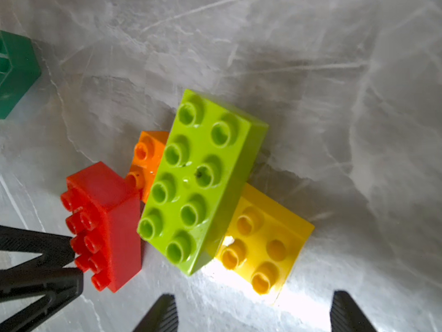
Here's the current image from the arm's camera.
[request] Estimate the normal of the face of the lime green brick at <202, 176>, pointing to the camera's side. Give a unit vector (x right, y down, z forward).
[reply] [-0.51, 0.08, -0.86]
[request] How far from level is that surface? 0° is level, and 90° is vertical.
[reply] 1 degree.
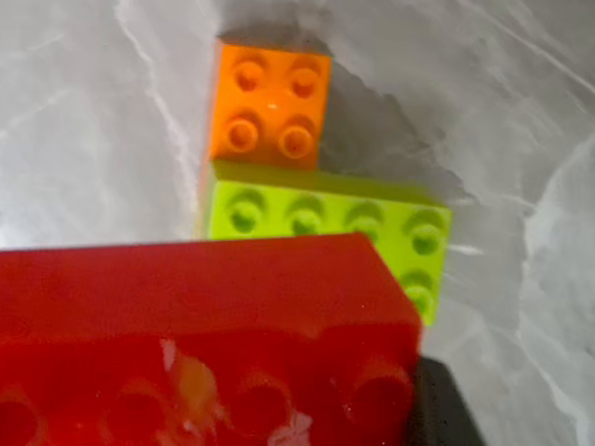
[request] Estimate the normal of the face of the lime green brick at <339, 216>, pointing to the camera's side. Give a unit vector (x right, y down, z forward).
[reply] [0.24, 0.33, -0.91]
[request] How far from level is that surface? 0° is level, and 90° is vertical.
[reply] 2 degrees.
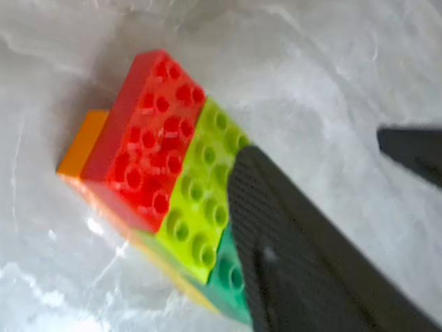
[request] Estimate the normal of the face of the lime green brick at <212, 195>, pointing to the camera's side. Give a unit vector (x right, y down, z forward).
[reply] [0.71, 0.05, -0.70]
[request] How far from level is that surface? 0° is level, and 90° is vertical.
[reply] 1 degree.
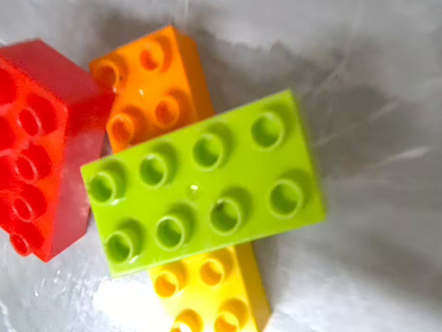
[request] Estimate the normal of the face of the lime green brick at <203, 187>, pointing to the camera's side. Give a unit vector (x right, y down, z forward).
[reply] [-0.32, 0.06, -0.95]
